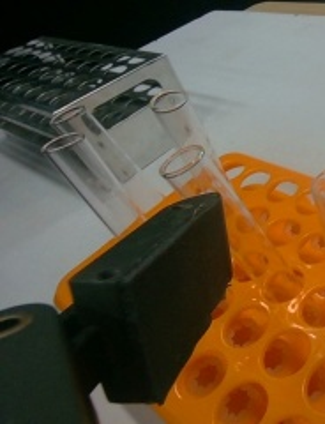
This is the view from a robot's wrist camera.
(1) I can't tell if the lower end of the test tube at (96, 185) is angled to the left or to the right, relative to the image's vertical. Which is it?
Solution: right
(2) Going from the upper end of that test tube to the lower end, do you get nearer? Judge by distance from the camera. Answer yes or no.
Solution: no
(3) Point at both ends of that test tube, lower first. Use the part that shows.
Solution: (130, 228) and (59, 136)
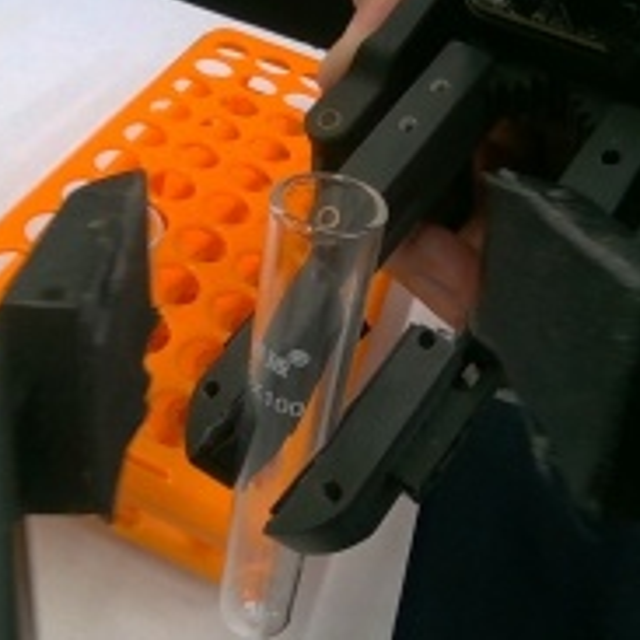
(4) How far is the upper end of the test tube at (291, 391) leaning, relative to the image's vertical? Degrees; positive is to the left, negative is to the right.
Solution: -13
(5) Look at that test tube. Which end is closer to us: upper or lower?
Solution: upper
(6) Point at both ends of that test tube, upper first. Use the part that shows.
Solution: (341, 175) and (235, 633)
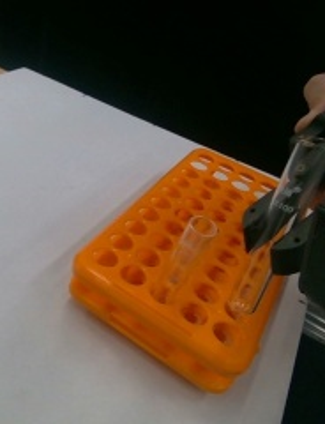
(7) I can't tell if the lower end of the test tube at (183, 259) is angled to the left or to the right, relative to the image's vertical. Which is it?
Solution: left
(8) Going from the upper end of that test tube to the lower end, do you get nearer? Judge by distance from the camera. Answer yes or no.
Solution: no
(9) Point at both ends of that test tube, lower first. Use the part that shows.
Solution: (160, 300) and (207, 218)
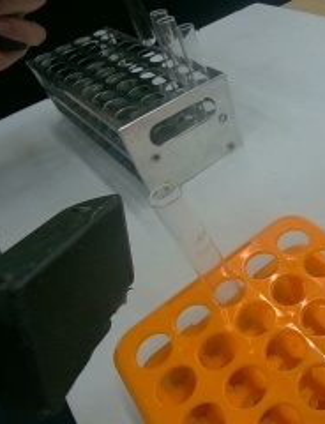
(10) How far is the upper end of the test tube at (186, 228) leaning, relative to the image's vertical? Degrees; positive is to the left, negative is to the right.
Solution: 35
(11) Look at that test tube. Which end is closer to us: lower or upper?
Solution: upper
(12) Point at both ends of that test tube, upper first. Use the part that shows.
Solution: (158, 187) and (213, 268)
